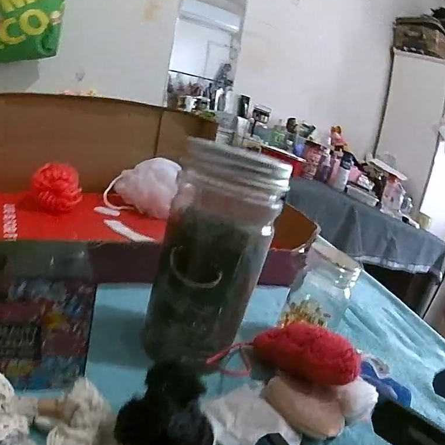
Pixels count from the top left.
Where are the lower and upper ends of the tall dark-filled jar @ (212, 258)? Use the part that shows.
(179, 368) and (238, 147)
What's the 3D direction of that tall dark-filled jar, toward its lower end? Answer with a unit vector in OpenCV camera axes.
(-0.25, 0.94, 0.23)
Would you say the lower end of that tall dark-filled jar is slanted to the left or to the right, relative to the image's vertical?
left
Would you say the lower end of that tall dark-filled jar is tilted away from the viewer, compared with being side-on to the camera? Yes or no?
yes
